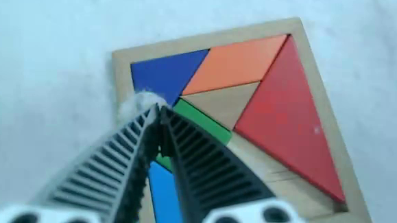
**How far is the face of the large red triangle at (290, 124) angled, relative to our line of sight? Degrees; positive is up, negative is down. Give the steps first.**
Normal (right, down, forward): x=0.14, y=-0.07, z=-0.99
Result: 3

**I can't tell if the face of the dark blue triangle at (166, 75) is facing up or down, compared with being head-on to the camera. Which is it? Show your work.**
Normal (right, down, forward): x=0.09, y=-0.09, z=-0.99
Result: up

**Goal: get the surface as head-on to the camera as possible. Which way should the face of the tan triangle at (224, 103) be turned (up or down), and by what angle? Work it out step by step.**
Normal (right, down, forward): x=0.15, y=0.01, z=-0.99
Result: turn it 1° down

